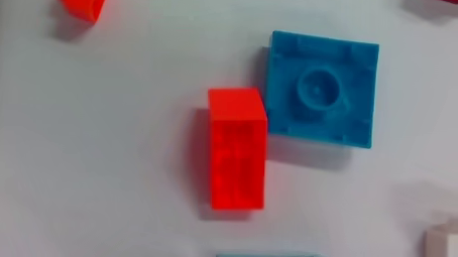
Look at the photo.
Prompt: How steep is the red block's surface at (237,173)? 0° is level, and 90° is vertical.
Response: 27°

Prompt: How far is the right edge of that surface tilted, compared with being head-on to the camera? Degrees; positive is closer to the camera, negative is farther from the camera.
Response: -6

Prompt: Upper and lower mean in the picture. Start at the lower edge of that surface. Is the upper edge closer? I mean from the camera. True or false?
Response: True

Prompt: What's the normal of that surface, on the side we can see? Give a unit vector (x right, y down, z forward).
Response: [0.08, 0.40, -0.91]

